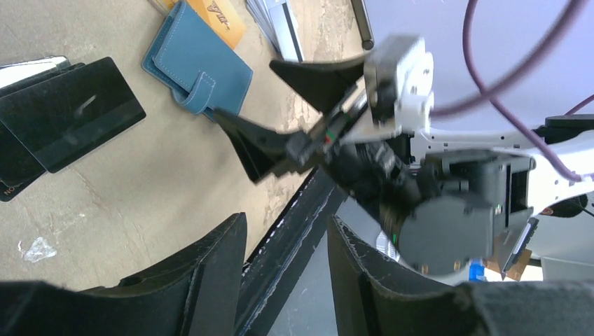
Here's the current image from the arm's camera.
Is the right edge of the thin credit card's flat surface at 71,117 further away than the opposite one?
Yep.
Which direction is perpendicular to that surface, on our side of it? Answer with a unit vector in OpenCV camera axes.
[0.83, 0.04, -0.56]
